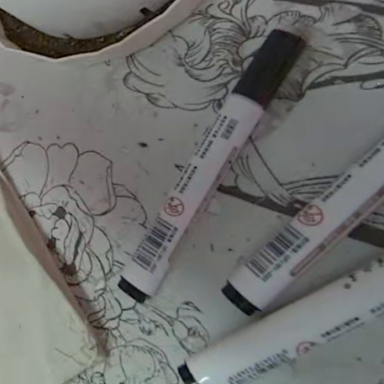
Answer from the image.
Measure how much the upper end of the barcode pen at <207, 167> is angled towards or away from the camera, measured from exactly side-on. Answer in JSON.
{"direction": "away", "degrees": 4}
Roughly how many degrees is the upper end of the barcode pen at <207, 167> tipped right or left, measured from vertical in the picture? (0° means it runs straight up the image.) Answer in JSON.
{"direction": "right", "degrees": 32}
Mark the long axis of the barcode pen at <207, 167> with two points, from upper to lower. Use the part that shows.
<291, 31> and <128, 295>
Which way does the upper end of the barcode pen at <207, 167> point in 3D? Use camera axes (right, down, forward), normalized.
(0.51, -0.86, 0.04)
